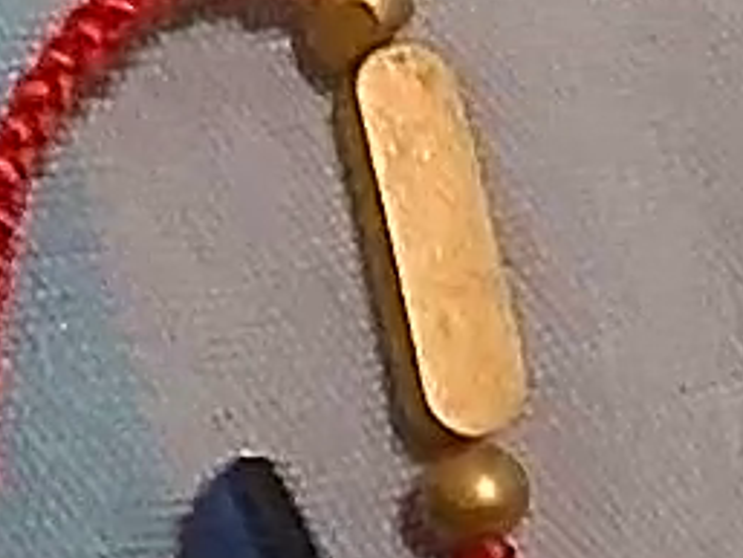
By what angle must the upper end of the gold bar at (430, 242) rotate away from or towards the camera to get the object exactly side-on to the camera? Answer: Turn it 18 deg towards the camera.
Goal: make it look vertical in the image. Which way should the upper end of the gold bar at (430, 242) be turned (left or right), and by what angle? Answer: Turn it 12 deg right.
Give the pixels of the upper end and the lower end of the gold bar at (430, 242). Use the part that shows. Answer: (384, 45) and (470, 440)
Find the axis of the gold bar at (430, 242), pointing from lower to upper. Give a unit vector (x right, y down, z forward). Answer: [-0.20, -0.94, 0.29]
